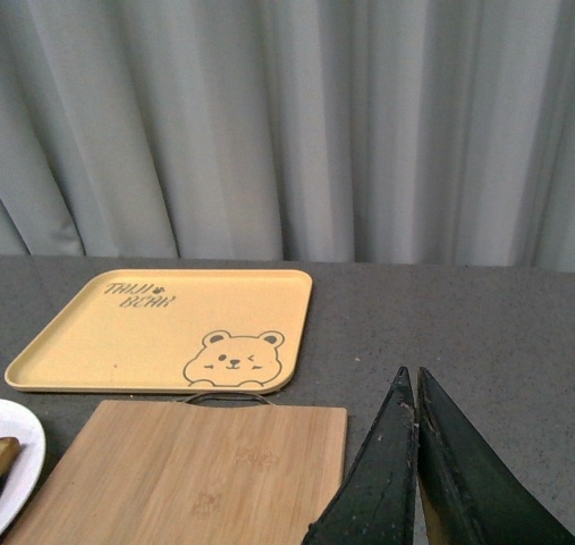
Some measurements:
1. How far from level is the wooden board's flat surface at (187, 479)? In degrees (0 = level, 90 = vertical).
1 degree
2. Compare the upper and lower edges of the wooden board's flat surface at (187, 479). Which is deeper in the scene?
the upper edge
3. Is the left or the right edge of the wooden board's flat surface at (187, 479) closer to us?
the right edge
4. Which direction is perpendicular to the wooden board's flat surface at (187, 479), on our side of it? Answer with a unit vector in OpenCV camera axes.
[-0.11, -0.85, -0.52]
